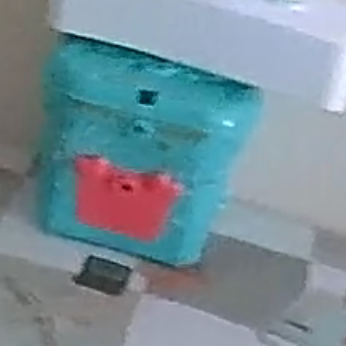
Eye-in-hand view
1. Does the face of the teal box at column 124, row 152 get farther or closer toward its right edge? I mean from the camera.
Closer.
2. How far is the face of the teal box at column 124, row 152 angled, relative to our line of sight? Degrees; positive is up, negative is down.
-34
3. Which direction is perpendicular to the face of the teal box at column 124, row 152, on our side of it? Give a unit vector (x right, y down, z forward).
(-0.20, 0.56, -0.81)
